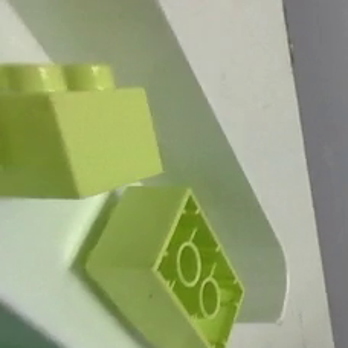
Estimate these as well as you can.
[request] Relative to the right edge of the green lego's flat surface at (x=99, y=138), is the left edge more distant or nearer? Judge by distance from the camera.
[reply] nearer
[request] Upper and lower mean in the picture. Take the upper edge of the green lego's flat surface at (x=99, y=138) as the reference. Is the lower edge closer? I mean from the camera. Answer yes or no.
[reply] yes
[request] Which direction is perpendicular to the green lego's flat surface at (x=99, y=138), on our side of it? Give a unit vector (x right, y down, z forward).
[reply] x=0.81, y=-0.13, z=-0.58
